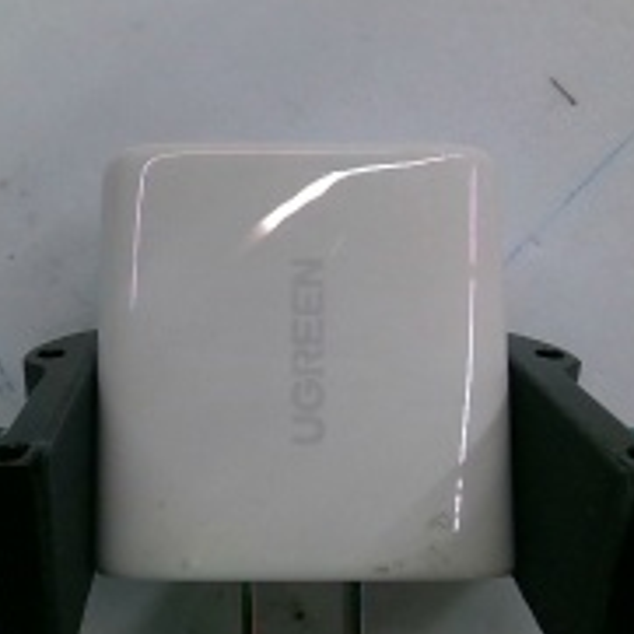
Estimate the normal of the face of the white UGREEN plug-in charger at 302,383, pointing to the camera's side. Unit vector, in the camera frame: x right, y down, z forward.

(0.10, -0.16, -0.98)

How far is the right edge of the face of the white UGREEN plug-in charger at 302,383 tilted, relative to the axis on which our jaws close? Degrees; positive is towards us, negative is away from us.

1

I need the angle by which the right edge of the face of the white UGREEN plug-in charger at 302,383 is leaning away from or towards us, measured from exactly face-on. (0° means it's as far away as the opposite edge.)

5° away from us

